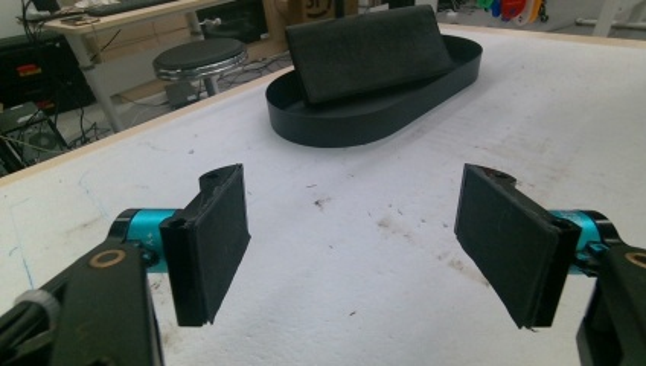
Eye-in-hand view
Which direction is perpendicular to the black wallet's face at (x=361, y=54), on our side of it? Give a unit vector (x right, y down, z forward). x=0.18, y=-0.10, z=-0.98
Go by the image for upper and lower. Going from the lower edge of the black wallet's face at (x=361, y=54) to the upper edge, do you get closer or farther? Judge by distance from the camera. Farther
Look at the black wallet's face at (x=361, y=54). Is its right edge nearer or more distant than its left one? More distant
